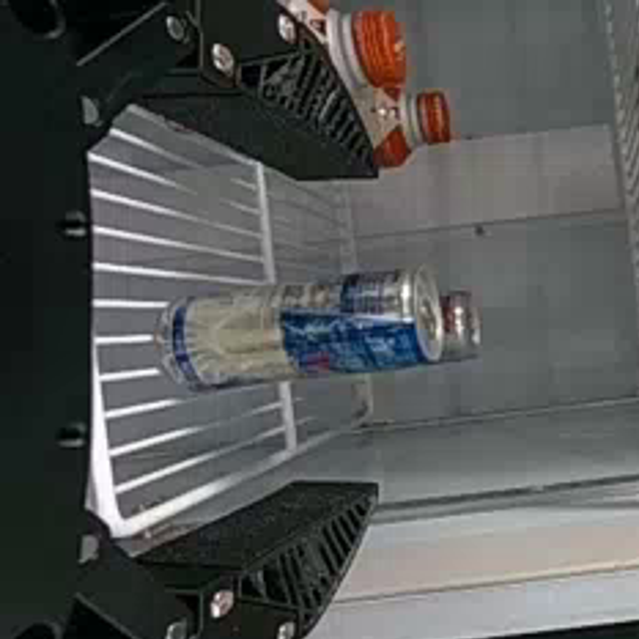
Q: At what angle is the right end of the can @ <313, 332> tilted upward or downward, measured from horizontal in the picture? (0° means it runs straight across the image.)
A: up by 9 degrees
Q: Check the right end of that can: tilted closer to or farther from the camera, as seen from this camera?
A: closer
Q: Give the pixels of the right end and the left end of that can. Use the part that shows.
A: <441, 312> and <160, 355>
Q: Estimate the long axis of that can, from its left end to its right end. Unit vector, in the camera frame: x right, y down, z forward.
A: (0.91, -0.16, -0.39)
